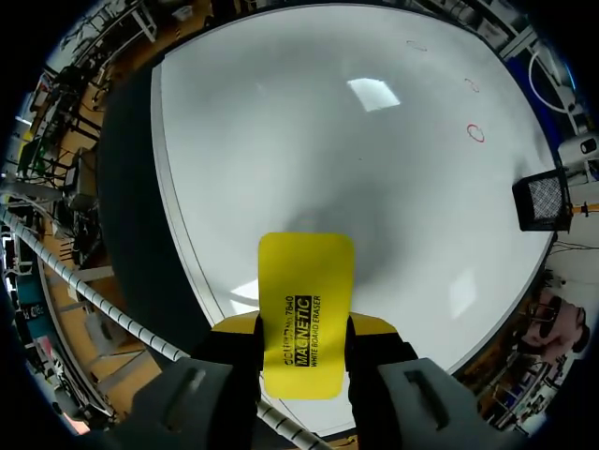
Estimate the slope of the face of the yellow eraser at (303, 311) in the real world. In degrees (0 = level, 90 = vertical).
3°
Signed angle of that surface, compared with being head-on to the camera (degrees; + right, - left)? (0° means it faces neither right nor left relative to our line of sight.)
1
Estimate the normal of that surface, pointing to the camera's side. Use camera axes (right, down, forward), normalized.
(0.00, -0.11, -0.99)
